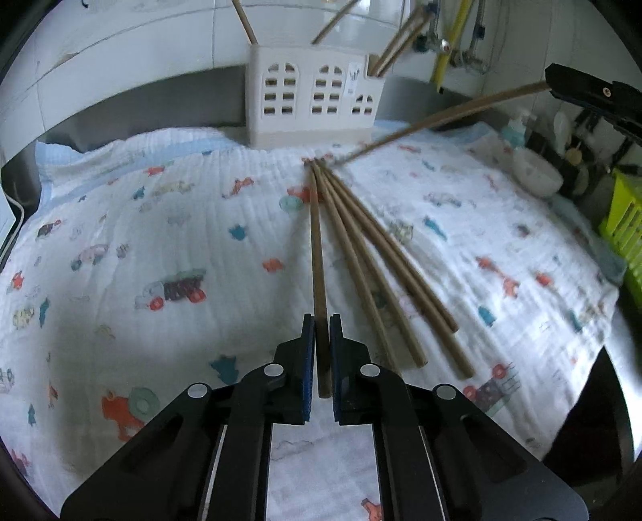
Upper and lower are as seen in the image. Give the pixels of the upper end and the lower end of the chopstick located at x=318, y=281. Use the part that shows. x=312, y=165 and x=325, y=397
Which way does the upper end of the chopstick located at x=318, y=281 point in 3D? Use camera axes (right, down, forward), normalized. (-0.05, -0.71, 0.70)
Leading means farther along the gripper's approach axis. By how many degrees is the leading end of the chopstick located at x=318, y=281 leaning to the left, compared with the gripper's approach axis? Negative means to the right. 3
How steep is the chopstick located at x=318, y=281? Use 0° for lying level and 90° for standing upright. 3 degrees
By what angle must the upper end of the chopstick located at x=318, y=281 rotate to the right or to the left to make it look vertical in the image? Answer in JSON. {"turn": "right", "degrees": 3}
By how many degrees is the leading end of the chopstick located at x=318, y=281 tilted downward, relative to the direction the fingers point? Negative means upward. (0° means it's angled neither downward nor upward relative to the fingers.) -30
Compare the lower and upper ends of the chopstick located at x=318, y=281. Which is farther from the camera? Upper
